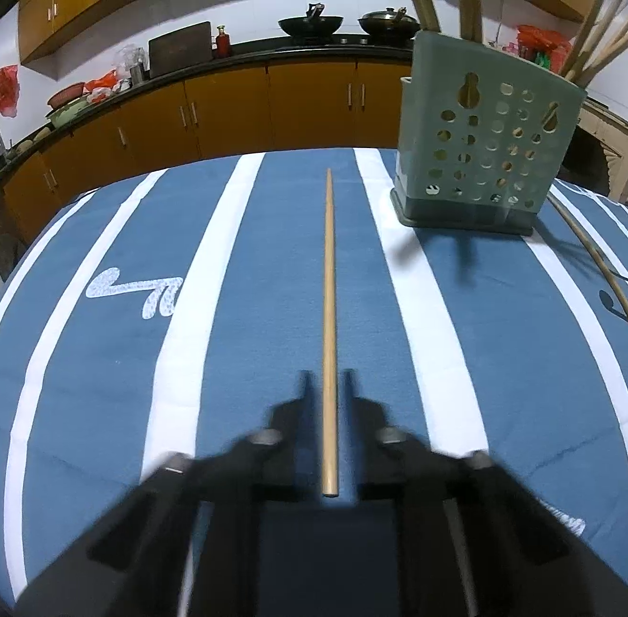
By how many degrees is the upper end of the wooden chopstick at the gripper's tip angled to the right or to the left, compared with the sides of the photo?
0 degrees

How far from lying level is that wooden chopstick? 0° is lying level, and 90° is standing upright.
1 degree

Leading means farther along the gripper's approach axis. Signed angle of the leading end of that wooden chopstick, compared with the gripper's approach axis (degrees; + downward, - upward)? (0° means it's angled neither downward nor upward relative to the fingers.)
-37

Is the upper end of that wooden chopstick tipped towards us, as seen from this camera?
no

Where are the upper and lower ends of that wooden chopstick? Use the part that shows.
<329, 168> and <329, 496>

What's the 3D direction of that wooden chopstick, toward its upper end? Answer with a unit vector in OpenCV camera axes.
[0.03, -0.79, 0.61]

